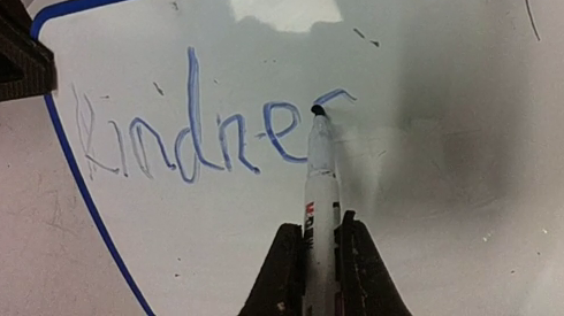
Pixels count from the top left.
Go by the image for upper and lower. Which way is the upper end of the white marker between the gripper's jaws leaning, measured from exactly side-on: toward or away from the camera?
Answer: away
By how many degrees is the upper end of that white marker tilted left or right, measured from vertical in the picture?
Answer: 0 deg
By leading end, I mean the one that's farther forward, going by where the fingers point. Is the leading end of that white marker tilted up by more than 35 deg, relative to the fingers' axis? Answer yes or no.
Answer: no
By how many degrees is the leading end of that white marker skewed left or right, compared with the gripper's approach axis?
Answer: right by 1 deg
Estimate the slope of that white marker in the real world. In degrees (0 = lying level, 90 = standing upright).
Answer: 34 deg
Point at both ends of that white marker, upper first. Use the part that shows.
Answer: <322, 105> and <321, 315>
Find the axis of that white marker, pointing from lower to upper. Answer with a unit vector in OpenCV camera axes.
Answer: (0.10, -0.49, 0.86)
